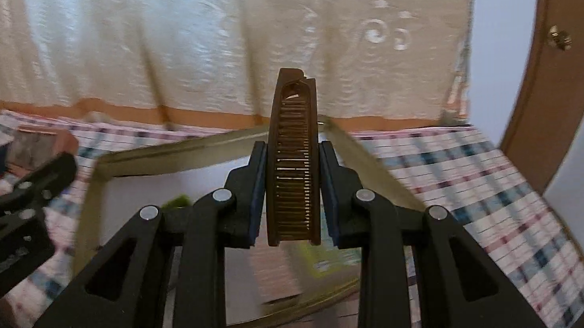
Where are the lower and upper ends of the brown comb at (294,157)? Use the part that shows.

(292,246) and (294,68)

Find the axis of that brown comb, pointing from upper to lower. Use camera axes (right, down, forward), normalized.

[-0.01, 0.93, -0.36]

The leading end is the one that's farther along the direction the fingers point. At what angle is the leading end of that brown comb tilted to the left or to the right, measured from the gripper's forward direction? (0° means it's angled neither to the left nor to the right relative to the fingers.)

1 degree right

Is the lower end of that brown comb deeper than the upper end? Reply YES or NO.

NO

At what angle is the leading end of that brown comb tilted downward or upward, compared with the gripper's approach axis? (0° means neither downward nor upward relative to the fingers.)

36 degrees up

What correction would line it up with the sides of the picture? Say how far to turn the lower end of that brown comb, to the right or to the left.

turn it 1 degree right

